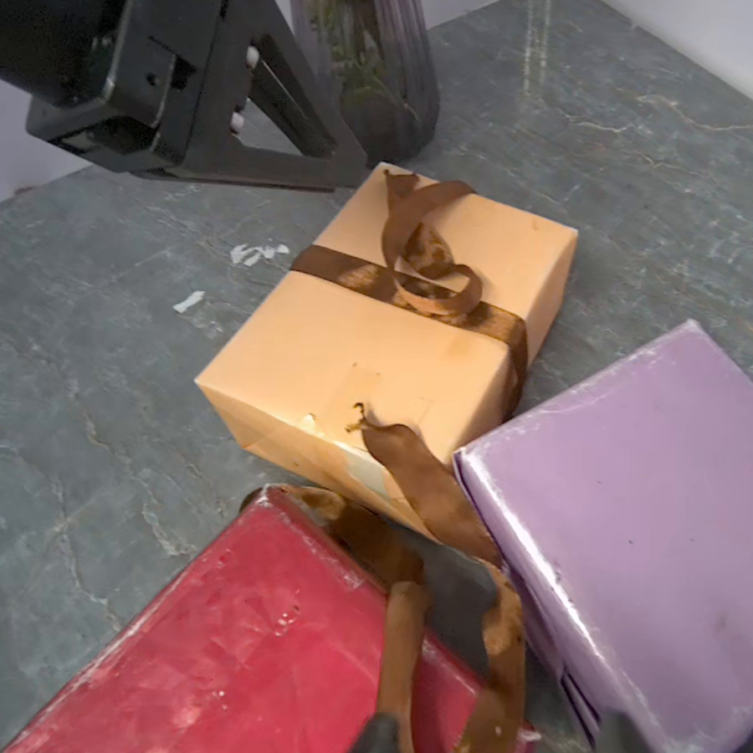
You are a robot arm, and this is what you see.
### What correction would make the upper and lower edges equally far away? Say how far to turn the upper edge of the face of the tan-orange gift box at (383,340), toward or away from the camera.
Turn it 39° toward the camera

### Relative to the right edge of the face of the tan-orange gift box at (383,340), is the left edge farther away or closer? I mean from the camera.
Farther away

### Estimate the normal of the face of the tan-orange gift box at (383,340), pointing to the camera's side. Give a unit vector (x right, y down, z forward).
[-0.14, -0.58, -0.81]

